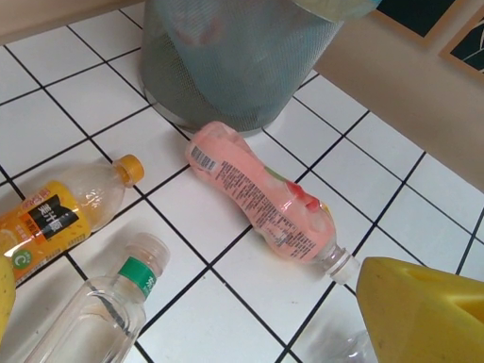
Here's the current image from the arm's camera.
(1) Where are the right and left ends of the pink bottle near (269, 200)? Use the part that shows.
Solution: (352, 277) and (197, 132)
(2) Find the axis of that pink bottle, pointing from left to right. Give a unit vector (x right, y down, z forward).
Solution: (0.72, 0.68, -0.12)
